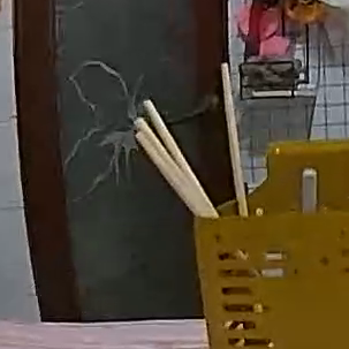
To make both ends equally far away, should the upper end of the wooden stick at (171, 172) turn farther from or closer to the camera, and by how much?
Turn it 18 degrees farther from the camera.
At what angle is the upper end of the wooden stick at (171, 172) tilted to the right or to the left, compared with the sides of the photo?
39 degrees to the left.
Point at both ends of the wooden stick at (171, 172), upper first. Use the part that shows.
(132, 123) and (210, 220)
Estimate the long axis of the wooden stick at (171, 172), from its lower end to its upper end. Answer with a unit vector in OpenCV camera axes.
[-0.61, -0.73, -0.30]
